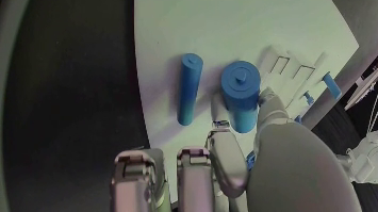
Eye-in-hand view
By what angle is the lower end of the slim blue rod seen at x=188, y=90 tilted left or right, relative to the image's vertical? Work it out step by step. Ends: lower x=184, y=126; upper x=194, y=53
Result: 8 deg left
